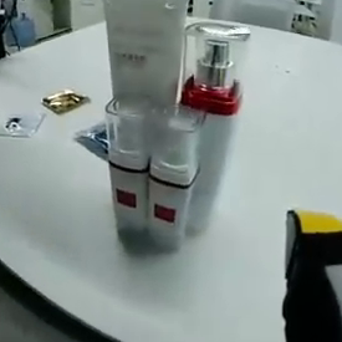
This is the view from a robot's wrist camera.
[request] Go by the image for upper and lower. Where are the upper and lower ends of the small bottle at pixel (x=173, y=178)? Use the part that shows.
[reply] (x=180, y=106) and (x=163, y=249)
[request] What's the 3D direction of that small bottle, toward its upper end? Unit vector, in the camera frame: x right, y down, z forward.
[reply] (0.08, -0.80, -0.59)
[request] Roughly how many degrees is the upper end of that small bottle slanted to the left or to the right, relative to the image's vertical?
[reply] 7° right
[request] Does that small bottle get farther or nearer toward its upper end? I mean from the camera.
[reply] Nearer
